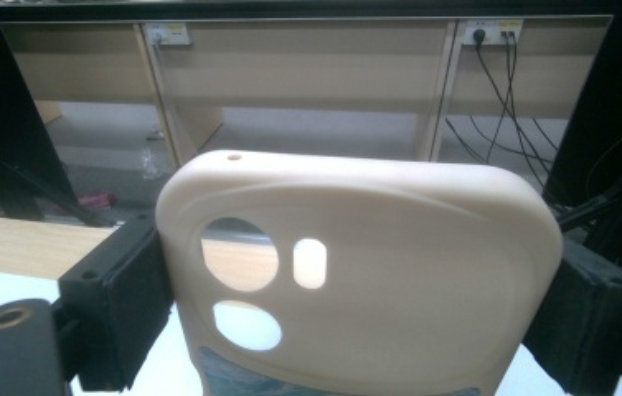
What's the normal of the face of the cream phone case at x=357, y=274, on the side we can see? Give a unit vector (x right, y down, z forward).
x=-0.13, y=0.37, z=-0.92
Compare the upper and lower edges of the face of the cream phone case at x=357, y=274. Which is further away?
The lower edge
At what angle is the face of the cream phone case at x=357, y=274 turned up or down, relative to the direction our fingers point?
4 degrees down
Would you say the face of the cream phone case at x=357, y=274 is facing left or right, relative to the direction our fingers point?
Left
